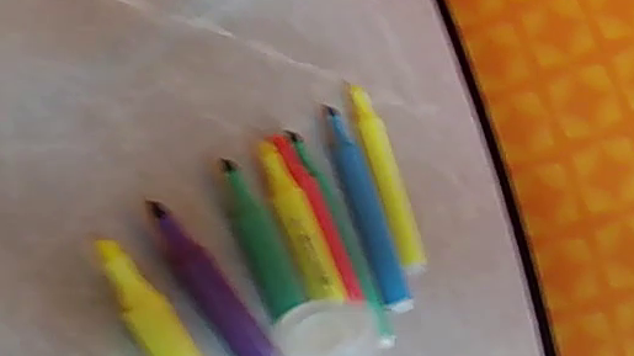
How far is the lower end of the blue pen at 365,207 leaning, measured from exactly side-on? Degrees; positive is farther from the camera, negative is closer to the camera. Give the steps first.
Ends: lower 399,309; upper 329,105
Axis, upper to lower (right, down, forward): x=0.34, y=0.94, z=-0.10
Result: -2

